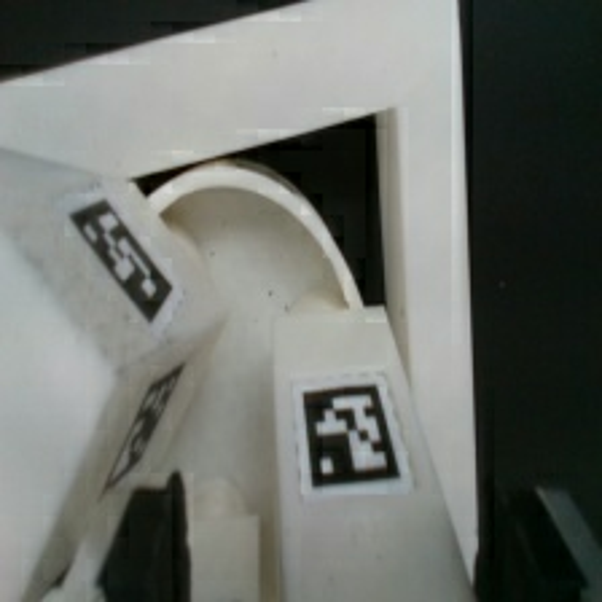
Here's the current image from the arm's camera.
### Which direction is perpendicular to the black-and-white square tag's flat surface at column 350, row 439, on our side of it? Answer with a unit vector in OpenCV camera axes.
[0.01, -0.87, -0.49]

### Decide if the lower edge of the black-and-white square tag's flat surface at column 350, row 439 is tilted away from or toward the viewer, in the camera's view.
toward the viewer

